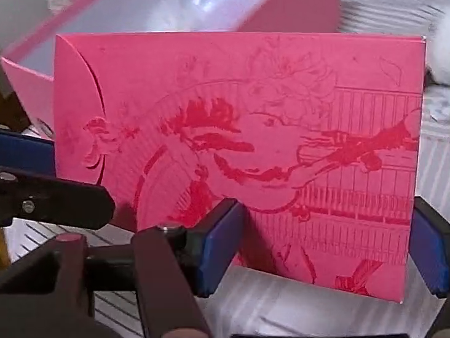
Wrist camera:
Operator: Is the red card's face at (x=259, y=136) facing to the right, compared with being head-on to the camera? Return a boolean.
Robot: false
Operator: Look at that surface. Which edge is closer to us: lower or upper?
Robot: upper
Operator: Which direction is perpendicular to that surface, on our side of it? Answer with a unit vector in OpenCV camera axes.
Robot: x=-0.53, y=0.19, z=-0.83
